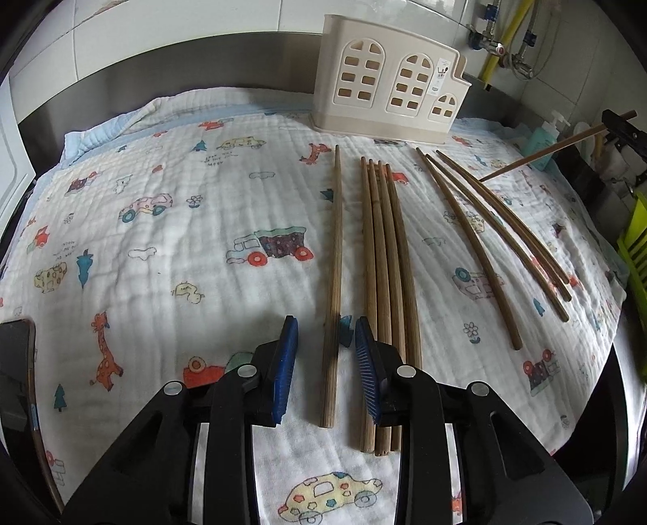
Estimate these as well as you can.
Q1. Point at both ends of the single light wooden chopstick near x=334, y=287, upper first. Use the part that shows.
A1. x=339, y=145 and x=327, y=428

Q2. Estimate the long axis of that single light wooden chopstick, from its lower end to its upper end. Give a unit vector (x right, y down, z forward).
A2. [0.06, -0.82, 0.57]

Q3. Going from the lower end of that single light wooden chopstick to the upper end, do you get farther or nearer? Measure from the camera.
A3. Farther

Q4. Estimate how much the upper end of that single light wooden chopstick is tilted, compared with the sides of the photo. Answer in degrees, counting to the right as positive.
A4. 2

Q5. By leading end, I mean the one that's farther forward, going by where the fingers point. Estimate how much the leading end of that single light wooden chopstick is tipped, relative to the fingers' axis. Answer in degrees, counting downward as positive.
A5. -39

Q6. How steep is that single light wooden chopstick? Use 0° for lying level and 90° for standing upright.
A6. 0 deg

